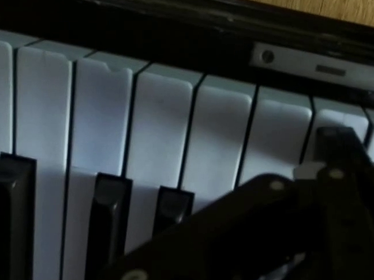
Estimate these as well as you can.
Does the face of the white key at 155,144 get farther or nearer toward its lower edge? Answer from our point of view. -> farther
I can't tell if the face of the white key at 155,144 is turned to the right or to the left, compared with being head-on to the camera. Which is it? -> to the left
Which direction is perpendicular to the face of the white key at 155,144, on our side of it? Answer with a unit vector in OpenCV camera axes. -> (-0.19, 0.38, -0.91)
